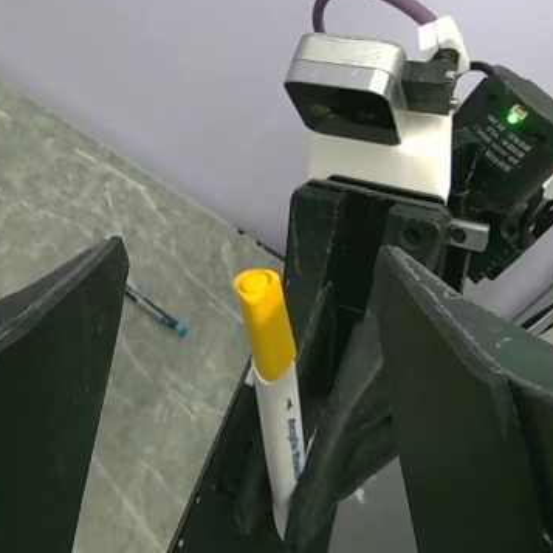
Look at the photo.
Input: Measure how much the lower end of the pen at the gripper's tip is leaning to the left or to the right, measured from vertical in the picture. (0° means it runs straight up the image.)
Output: 6 degrees to the right
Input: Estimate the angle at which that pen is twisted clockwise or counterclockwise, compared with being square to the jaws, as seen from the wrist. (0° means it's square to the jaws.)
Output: 5 degrees counterclockwise
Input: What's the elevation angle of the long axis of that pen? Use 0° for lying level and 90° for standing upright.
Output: 56 degrees
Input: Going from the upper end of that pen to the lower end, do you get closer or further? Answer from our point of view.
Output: further
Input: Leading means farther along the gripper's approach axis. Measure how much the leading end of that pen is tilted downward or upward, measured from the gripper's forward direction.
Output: 70 degrees upward
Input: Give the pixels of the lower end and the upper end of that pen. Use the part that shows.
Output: 292,536 and 263,268
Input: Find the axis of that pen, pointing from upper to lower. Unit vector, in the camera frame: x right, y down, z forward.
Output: (0.07, 0.78, 0.62)
